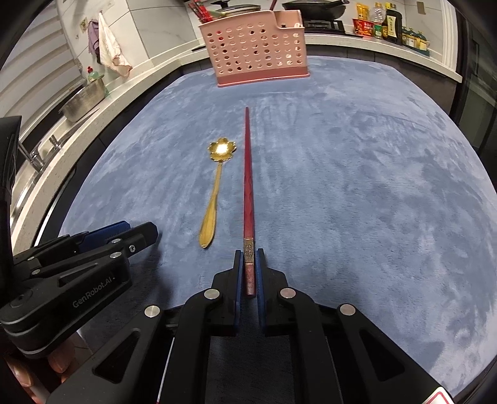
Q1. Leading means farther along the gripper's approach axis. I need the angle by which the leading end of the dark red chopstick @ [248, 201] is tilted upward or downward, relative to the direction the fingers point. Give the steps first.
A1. Ends: upper [247, 107]; lower [249, 296]
Axis, lower to upper (right, down, forward): [-0.01, -0.79, 0.61]
Fingers: [0.00, -0.22, 0.98]
Result: upward by 40 deg

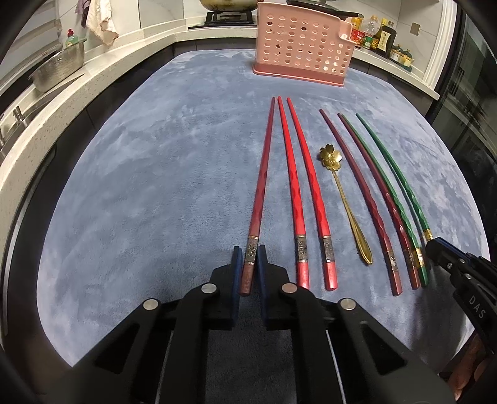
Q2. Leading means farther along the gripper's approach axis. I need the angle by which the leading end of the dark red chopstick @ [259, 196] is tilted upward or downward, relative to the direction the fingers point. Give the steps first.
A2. Ends: upper [273, 97]; lower [243, 295]
Axis, lower to upper (right, down, forward): [0.15, -0.83, 0.53]
Fingers: [-0.01, -0.26, 0.96]
Result: upward by 42 deg

